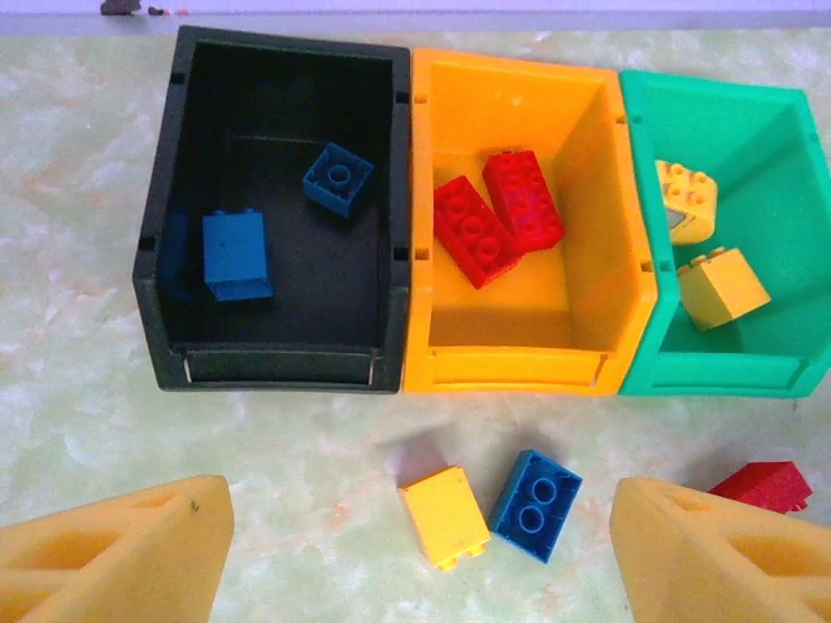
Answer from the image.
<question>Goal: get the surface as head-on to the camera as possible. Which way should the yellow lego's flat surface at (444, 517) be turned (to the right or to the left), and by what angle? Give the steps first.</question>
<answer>Normal (right, down, forward): [0.12, -0.31, -0.94]
Result: turn it left by 10 degrees</answer>
